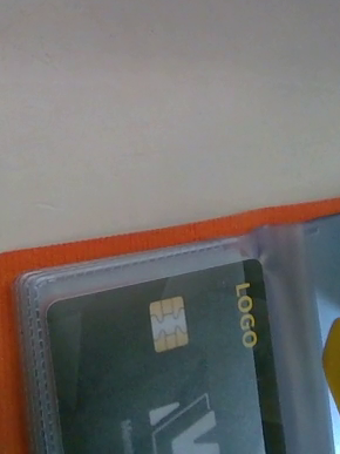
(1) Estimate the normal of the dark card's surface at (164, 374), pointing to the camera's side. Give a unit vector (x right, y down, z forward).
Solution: (0.48, 0.05, -0.88)
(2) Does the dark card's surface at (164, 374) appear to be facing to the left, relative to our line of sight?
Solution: No
